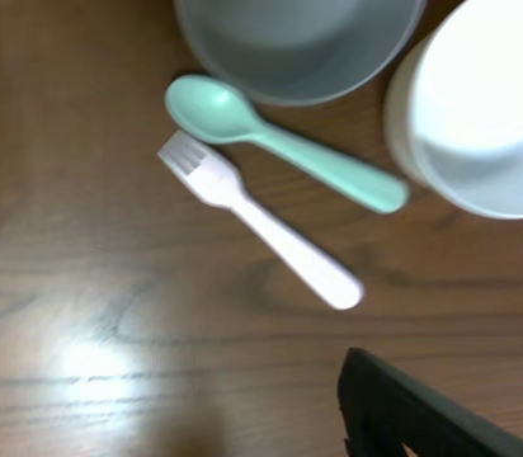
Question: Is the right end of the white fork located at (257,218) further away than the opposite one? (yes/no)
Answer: Yes

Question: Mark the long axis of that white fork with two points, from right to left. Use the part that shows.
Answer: (355,304) and (168,140)

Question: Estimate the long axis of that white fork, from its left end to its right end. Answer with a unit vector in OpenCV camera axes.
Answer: [0.71, 0.64, 0.31]

